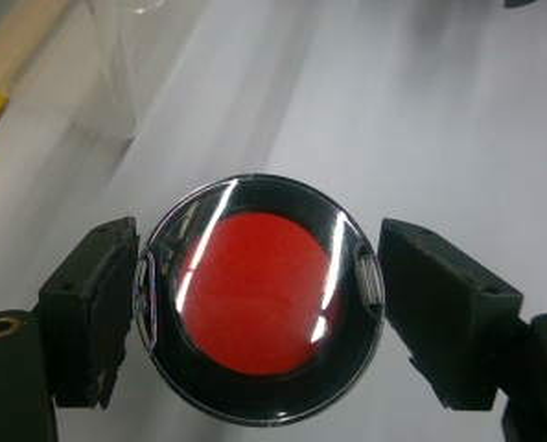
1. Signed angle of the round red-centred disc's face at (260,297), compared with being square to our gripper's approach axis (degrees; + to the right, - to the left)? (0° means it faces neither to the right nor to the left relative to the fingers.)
1
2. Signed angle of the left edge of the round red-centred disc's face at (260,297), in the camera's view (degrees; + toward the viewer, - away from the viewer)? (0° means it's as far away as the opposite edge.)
6
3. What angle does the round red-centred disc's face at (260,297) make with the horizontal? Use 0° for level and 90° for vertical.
7°
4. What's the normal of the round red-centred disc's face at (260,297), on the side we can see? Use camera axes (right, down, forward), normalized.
x=0.14, y=-0.30, z=-0.94
